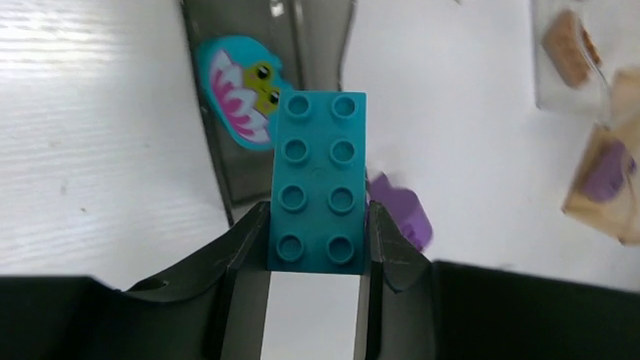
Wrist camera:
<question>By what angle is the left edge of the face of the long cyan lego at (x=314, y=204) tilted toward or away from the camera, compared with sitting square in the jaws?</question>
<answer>Away by 1 degree</answer>
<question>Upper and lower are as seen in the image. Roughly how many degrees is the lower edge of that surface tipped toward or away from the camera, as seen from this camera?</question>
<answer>Toward by 9 degrees</answer>
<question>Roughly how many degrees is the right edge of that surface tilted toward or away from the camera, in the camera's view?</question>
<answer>Toward by 2 degrees</answer>
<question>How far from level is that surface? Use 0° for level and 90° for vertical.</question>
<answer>41 degrees</answer>
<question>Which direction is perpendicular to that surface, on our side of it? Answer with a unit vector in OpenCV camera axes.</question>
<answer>x=-0.01, y=-0.21, z=-0.98</answer>
